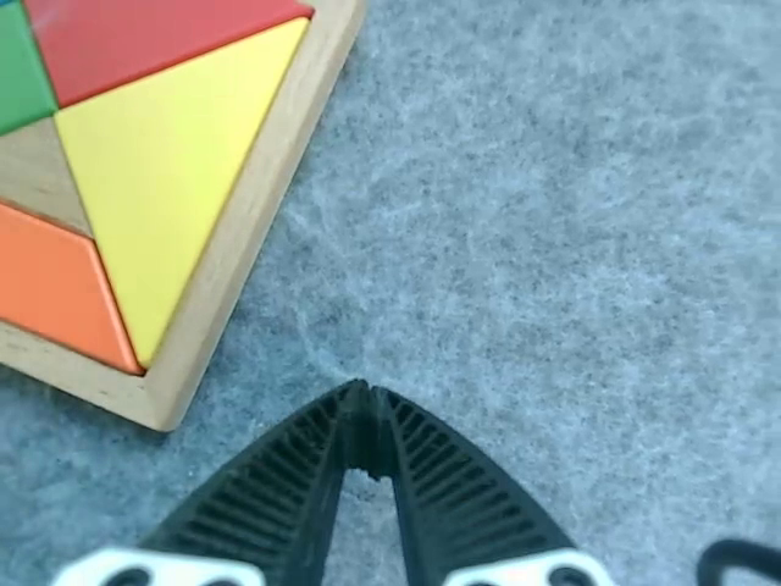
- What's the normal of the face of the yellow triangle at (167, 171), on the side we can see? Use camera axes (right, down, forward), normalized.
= (-0.02, -0.14, -0.99)
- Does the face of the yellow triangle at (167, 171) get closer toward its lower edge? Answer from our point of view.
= Yes
